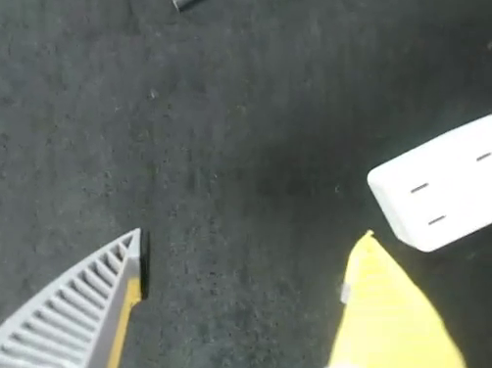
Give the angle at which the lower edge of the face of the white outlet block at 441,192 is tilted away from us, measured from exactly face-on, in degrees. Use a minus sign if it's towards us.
1
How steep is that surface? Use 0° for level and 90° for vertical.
5 deg.
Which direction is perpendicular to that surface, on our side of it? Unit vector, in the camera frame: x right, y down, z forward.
(-0.07, 0.01, -1.00)
